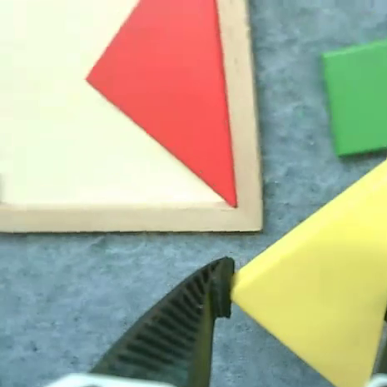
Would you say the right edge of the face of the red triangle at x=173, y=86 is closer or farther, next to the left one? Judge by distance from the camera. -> Closer.
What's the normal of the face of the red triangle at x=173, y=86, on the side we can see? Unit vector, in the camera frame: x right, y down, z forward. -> x=-0.25, y=0.32, z=-0.91
